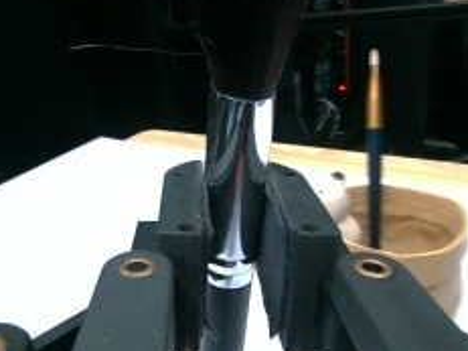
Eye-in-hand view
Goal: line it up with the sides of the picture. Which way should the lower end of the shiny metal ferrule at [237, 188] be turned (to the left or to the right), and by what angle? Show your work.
Ends: lower [229, 287]; upper [244, 89]
Result: Turn it 4° to the right.
